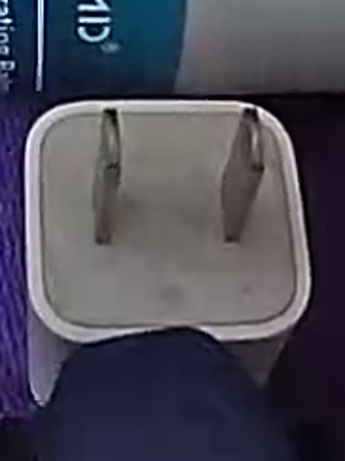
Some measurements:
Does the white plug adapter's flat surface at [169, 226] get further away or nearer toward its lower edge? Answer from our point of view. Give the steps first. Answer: Normal (right, down, forward): (0.13, -0.36, -0.92)
Result: Nearer
